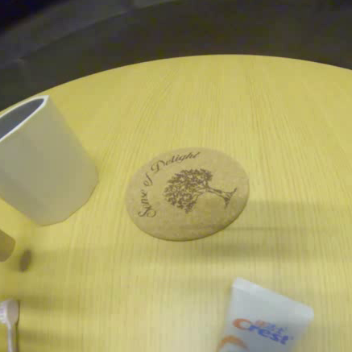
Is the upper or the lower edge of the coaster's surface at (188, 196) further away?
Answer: The upper edge.
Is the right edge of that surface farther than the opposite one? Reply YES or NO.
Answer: NO
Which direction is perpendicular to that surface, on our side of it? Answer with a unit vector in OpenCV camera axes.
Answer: (-0.18, -0.66, -0.73)
